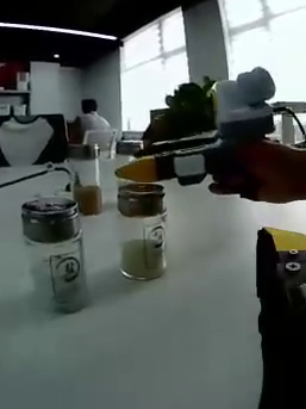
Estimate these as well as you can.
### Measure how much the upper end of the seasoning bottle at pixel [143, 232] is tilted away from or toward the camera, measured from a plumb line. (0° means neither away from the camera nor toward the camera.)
away by 6°

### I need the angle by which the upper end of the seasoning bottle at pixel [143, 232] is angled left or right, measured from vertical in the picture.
left by 2°

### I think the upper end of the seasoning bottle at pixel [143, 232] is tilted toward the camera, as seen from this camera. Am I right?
yep

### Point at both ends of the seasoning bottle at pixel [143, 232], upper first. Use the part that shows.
[141, 184] and [144, 279]

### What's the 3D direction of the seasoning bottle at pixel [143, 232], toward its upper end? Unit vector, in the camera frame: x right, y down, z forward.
[-0.04, -0.98, -0.19]

